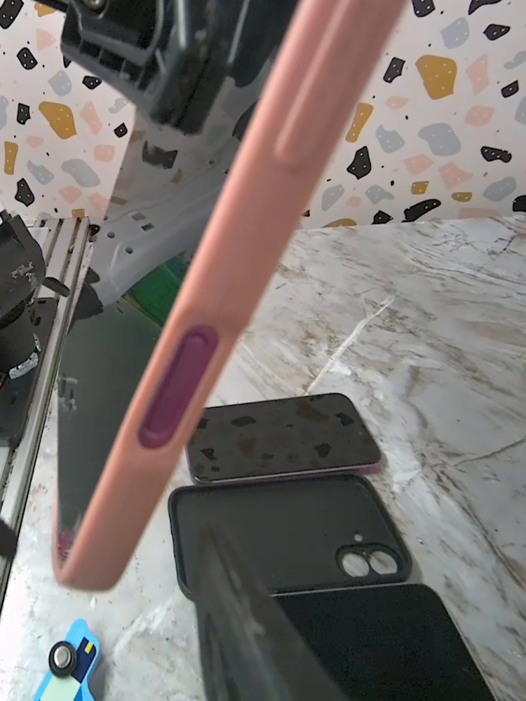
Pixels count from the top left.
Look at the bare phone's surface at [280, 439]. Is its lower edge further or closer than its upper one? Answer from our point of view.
Closer.
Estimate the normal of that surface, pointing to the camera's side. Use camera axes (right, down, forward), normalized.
x=0.06, y=-0.74, z=-0.67
